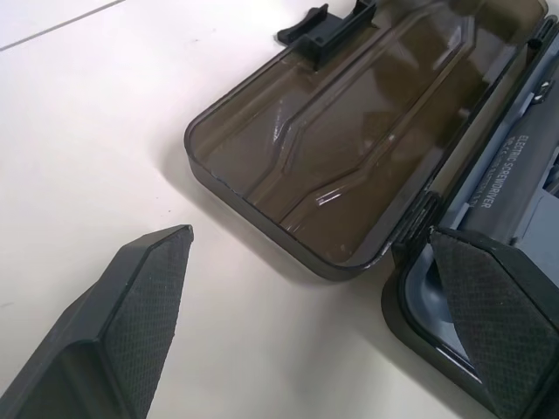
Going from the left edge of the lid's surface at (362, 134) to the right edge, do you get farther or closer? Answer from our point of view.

Farther

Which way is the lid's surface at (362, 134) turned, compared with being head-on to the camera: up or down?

Up

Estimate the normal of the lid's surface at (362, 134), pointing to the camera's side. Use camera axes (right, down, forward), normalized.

[0.11, -0.45, -0.88]

